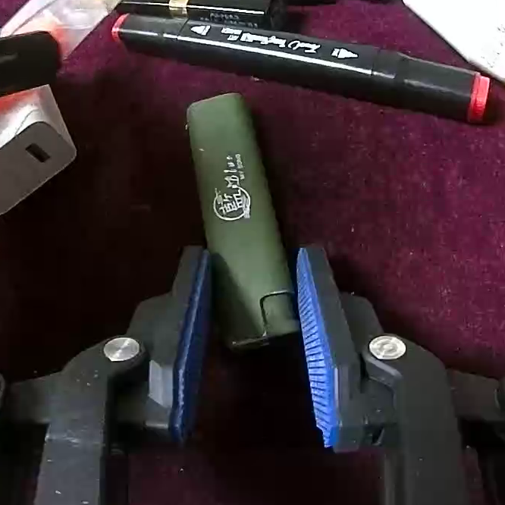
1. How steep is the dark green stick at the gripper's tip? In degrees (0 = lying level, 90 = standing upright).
1 deg
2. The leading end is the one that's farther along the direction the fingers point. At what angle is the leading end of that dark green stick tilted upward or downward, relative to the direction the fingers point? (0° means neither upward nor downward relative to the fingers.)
40 deg up
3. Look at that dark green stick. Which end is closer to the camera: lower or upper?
lower
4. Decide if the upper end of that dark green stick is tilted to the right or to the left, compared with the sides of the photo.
left
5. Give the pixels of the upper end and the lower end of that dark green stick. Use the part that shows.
[215, 95] and [266, 345]
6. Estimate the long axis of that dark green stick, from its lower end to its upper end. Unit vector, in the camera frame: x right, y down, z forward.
[-0.19, -0.91, 0.36]
